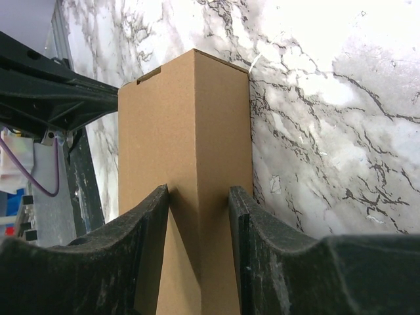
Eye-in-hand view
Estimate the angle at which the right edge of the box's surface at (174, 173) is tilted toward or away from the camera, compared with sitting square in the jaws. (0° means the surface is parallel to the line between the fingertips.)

Toward by 45 degrees

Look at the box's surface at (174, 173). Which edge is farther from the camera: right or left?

Left

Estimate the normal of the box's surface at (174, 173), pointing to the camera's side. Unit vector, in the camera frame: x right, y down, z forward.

[-0.70, -0.02, -0.71]

